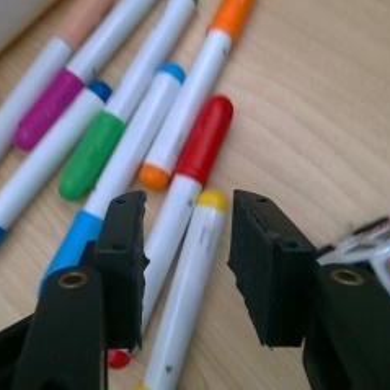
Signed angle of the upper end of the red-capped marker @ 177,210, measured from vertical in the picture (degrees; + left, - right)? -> -20
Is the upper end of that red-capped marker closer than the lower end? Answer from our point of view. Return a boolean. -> false
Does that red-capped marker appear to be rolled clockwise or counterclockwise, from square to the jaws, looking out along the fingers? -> clockwise
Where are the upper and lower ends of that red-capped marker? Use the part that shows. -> 220,94 and 134,328
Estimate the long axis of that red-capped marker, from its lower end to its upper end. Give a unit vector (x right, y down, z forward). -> x=0.33, y=-0.92, z=0.21
